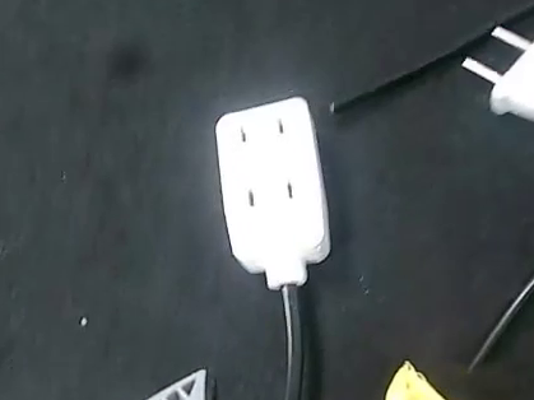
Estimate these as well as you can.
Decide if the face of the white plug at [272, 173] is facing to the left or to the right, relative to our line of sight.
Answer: to the left
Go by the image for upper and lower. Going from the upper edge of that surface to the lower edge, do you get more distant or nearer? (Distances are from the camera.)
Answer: nearer
